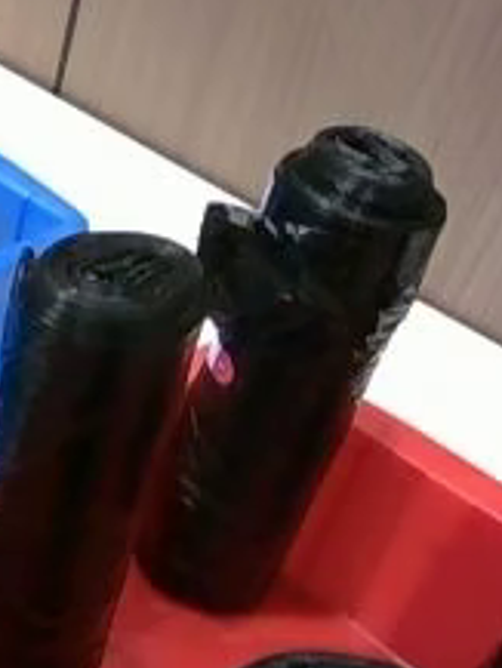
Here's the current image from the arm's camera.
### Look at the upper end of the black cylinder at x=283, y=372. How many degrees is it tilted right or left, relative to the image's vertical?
right by 19°

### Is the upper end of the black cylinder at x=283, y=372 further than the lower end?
no

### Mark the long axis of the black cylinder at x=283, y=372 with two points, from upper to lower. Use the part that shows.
x=366, y=130 and x=201, y=607

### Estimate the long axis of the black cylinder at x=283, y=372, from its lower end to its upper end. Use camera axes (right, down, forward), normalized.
x=0.24, y=-0.80, z=-0.55

